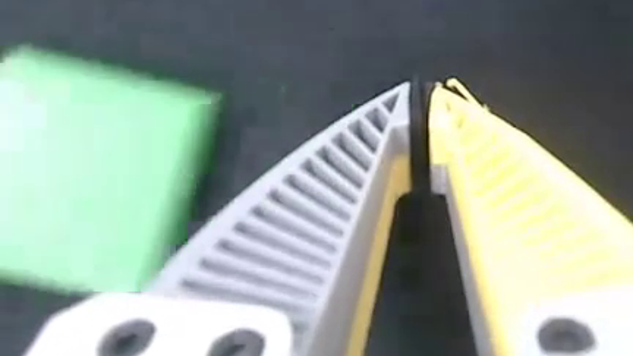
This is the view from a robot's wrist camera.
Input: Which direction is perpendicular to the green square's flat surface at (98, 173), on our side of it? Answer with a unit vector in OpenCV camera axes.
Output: x=-0.04, y=-0.02, z=-1.00
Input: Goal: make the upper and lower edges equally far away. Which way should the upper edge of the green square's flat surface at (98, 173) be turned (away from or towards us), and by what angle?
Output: turn it 3° towards us
